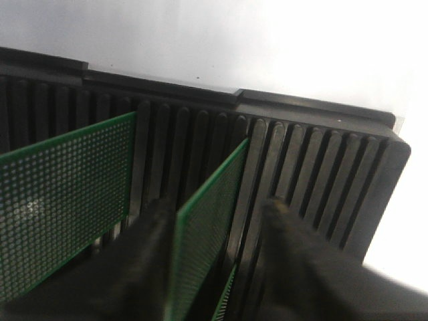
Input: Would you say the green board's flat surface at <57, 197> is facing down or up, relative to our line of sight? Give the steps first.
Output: Normal (right, down, forward): [0.90, 0.31, -0.30]
Result: Down.
